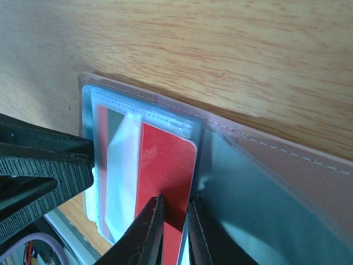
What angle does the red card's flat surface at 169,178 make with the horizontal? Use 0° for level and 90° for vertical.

7°.

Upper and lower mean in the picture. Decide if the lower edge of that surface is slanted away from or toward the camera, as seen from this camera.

Away.

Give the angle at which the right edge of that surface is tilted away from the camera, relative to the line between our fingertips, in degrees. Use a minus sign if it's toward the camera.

-32

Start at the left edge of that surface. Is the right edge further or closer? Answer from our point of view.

Closer.

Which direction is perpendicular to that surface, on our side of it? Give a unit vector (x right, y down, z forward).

[-0.53, 0.26, -0.81]

